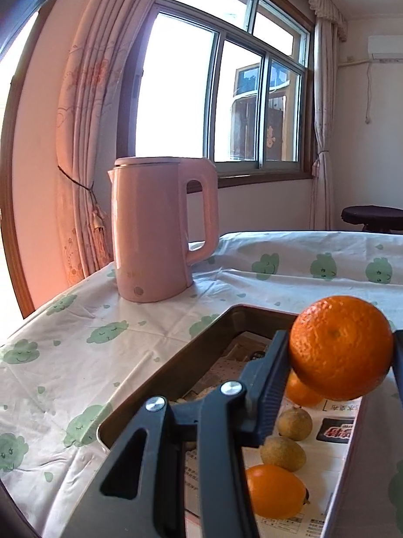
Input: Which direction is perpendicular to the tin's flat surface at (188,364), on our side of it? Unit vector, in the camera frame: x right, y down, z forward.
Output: [0.75, 0.20, -0.63]
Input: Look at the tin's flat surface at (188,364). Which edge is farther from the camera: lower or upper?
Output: Lower.
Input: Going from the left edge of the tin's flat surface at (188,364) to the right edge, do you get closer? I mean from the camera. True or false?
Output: False.
